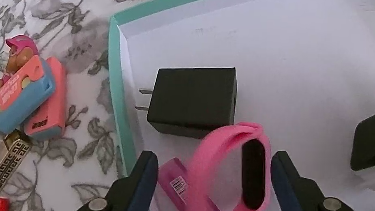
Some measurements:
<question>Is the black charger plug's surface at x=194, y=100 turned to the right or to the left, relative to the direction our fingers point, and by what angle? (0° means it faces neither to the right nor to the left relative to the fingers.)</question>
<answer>Left by 13°</answer>
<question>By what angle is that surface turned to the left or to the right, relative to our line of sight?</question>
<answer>Left by 14°</answer>
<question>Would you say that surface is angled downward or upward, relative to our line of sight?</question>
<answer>Up</answer>
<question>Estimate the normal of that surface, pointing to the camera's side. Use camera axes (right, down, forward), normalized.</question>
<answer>[-0.25, -0.37, -0.89]</answer>
